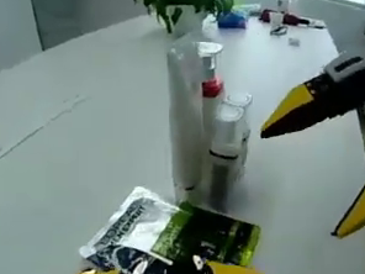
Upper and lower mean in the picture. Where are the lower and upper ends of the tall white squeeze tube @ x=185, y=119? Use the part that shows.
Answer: x=187, y=200 and x=181, y=37
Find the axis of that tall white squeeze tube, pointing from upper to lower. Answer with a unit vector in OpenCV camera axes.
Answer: x=0.03, y=0.83, z=0.56
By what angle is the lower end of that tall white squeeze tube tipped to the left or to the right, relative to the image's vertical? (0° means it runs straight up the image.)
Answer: 2 deg right.
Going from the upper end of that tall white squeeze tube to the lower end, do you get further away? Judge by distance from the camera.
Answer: Yep.
